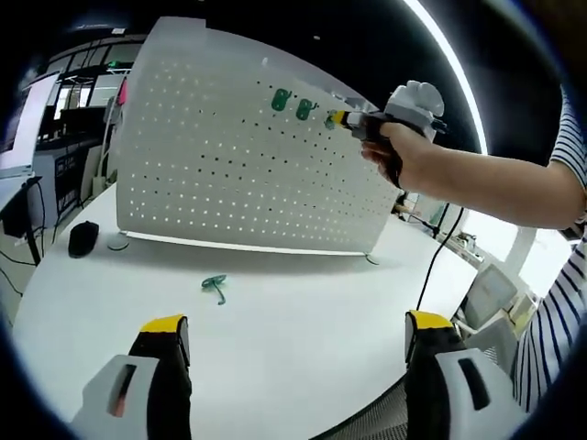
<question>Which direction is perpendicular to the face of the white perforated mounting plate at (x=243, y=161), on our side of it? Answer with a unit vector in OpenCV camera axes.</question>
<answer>(0.39, 0.43, -0.81)</answer>
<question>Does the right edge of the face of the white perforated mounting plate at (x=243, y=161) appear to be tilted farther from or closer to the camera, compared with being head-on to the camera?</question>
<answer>farther</answer>
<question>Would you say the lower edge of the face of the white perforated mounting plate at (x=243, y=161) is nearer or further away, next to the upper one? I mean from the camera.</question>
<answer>further away</answer>
